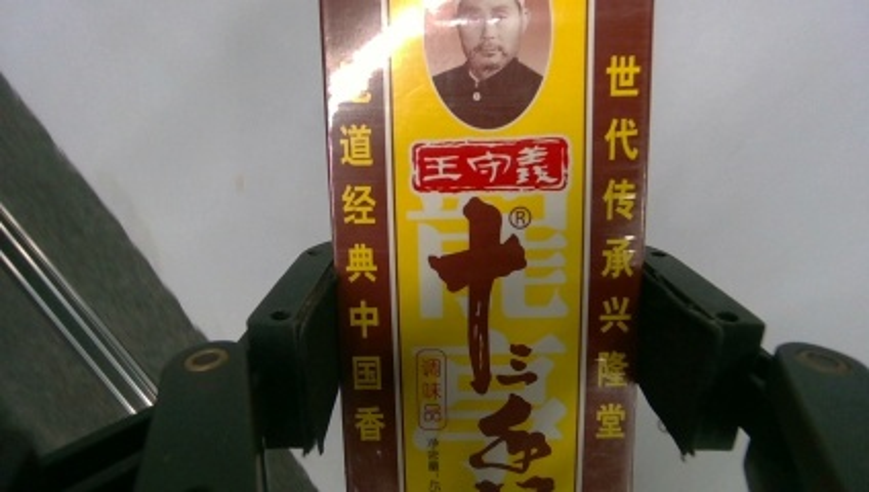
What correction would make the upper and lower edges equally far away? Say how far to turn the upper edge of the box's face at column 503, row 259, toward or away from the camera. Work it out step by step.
Normal (right, down, forward): [-0.01, 0.19, -0.98]
Result: Turn it 13 deg away from the camera
